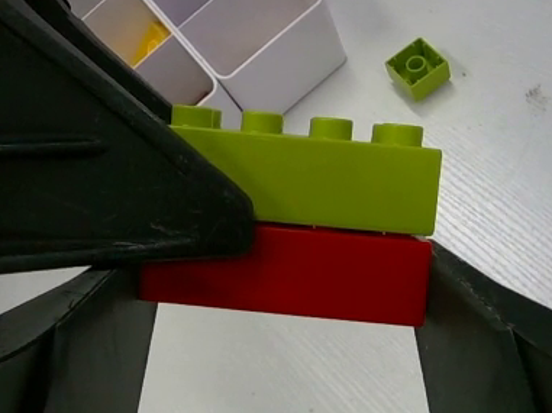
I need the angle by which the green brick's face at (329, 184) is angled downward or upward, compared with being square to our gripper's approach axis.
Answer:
45° up
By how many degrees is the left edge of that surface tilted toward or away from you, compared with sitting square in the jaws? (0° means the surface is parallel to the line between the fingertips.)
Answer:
1° away
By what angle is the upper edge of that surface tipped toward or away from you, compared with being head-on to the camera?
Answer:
6° toward
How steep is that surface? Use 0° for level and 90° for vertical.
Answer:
37°
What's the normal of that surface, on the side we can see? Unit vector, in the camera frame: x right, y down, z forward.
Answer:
x=-0.05, y=0.14, z=-0.99
